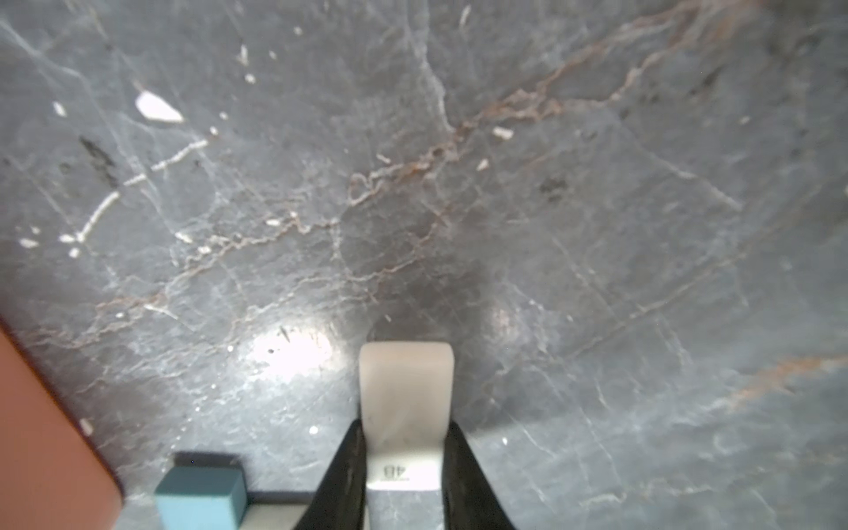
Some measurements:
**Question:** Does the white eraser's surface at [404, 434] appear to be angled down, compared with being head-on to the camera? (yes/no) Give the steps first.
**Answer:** Normal (right, down, forward): (0.04, 0.21, -0.98)
Result: Yes

